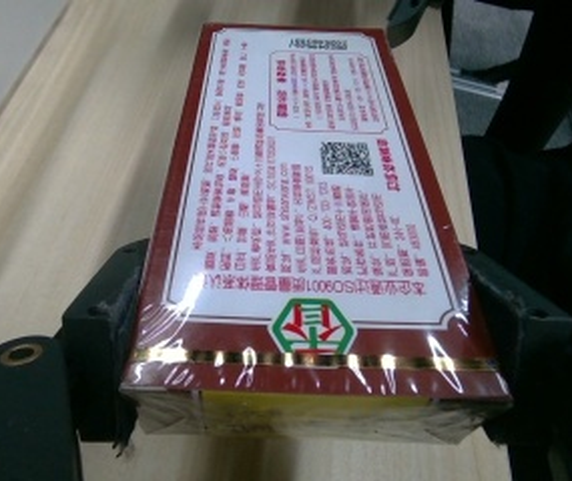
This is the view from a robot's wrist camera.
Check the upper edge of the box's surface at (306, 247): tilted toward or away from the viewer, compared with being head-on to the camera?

away

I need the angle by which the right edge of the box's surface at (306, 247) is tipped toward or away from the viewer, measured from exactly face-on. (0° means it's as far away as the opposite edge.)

8° away

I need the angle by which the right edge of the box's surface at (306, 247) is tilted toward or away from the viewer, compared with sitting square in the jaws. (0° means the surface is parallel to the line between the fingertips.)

1° away

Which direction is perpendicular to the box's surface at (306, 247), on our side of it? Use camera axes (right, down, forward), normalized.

(0.08, -0.57, -0.81)

